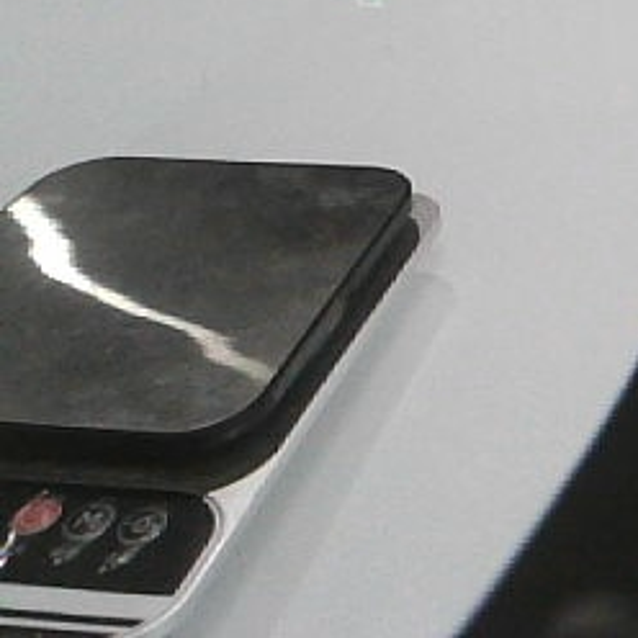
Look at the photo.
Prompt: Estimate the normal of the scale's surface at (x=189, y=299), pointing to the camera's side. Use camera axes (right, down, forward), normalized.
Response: (-0.17, -0.81, -0.56)

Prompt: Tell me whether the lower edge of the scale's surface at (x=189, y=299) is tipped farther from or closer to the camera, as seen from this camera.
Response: Closer to the camera.

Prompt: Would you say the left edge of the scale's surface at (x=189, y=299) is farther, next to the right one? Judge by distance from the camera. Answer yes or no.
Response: Yes.

